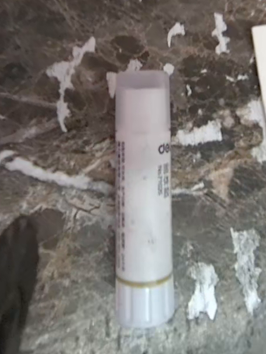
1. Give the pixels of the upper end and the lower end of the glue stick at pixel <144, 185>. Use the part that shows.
<144, 69> and <143, 328>
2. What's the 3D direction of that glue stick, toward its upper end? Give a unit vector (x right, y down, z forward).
x=-0.01, y=-0.98, z=-0.18
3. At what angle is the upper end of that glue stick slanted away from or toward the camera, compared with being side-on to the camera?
Toward by 12°
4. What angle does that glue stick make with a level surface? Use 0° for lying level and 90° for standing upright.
0°
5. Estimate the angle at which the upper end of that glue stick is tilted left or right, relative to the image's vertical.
0°
